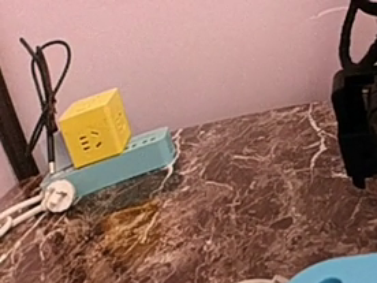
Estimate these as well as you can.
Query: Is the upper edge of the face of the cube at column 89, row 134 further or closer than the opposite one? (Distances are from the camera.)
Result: Closer.
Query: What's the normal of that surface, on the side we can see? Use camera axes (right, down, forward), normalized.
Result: x=-0.04, y=0.36, z=-0.93
